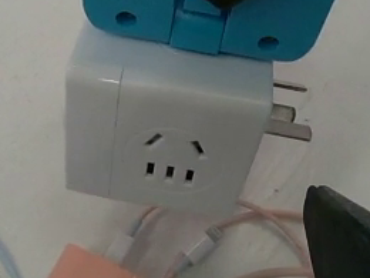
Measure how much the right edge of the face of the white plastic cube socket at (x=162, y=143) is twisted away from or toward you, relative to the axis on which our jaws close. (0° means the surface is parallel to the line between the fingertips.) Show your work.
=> Normal (right, down, forward): [-0.09, 0.72, -0.69]
Line between the fingertips: [1.00, 0.00, 0.04]
Result: toward me by 7°
